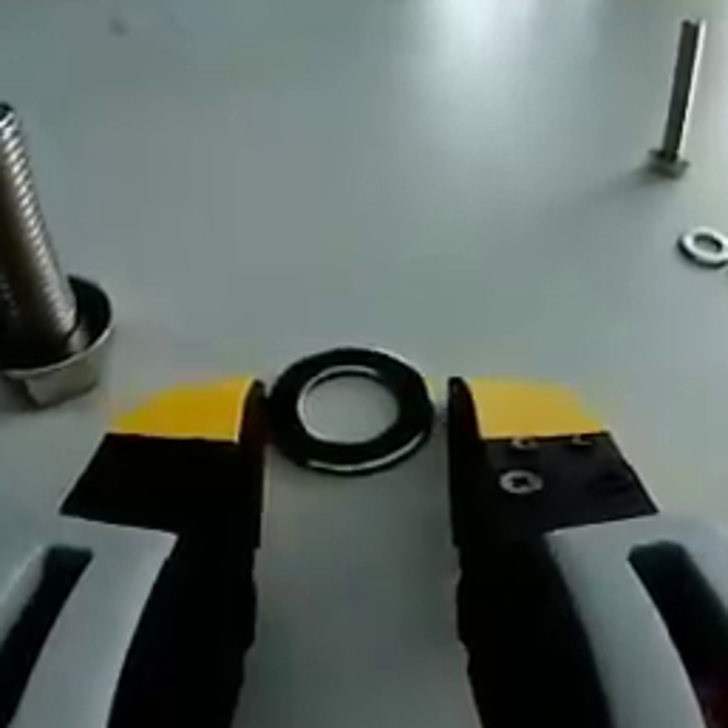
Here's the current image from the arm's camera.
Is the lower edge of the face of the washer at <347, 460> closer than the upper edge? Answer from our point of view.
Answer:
yes
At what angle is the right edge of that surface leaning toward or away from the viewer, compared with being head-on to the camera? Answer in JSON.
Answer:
{"direction": "toward", "degrees": 2}
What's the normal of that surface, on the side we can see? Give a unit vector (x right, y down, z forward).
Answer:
[-0.02, -0.68, -0.73]
